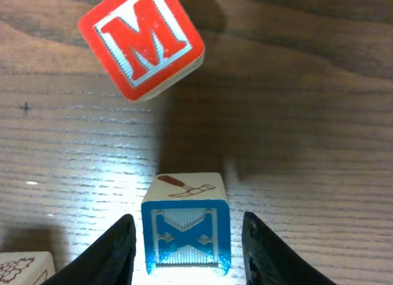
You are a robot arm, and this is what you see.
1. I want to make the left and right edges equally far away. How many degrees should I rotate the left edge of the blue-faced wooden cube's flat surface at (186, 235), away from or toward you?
Turn it 2 degrees toward me.
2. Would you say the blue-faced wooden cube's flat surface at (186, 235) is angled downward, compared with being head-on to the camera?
Yes.
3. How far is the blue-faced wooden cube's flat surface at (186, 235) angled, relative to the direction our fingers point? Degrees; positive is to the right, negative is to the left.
-2
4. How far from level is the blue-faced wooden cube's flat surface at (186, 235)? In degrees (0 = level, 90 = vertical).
5 degrees.
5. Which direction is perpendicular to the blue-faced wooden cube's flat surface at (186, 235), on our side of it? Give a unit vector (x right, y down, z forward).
[0.00, 0.10, -1.00]
